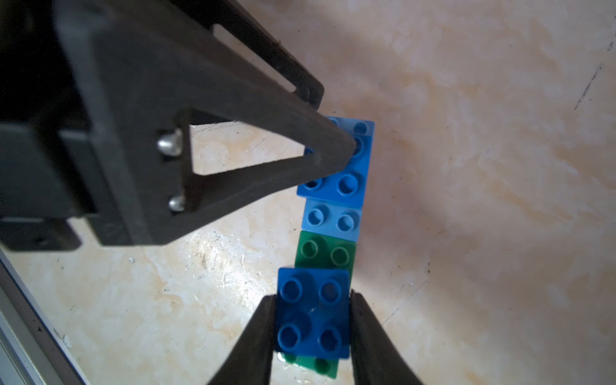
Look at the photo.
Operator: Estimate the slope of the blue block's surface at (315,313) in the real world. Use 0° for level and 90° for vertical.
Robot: 9 degrees.
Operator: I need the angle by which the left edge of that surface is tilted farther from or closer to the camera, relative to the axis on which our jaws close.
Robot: 3 degrees farther from the camera.
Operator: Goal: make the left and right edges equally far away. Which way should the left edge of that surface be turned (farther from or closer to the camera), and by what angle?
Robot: Turn it 2 degrees closer to the camera.
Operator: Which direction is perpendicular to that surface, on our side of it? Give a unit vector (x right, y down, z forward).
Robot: (-0.06, -0.24, -0.97)
